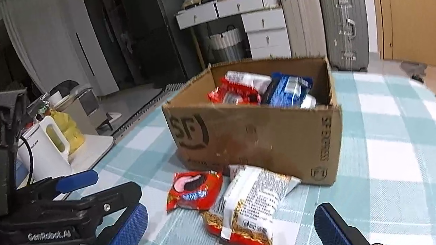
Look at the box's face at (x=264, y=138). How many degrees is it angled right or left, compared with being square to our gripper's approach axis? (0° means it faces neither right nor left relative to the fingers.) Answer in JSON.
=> {"direction": "left", "degrees": 25}
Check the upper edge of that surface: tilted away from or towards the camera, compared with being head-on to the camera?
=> Towards.
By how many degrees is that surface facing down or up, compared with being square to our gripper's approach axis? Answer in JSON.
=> {"direction": "down", "degrees": 29}
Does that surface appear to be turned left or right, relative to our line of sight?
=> Left.
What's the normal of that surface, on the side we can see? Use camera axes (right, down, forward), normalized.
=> (-0.42, 0.55, -0.72)
